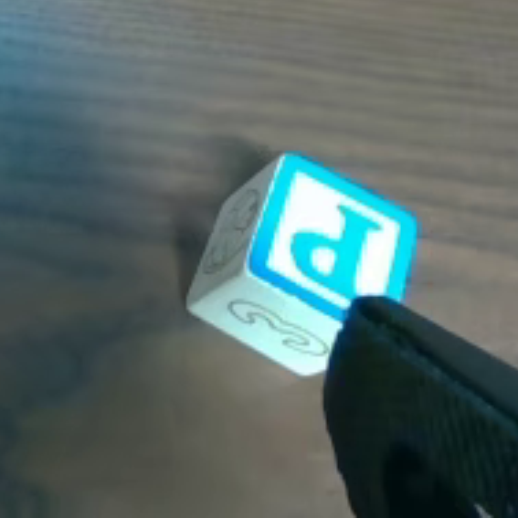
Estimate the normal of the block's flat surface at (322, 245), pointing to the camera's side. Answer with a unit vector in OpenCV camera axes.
(0.44, -0.29, -0.85)
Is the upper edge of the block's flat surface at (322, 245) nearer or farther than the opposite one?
farther
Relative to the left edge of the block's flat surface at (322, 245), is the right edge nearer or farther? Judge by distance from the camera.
farther
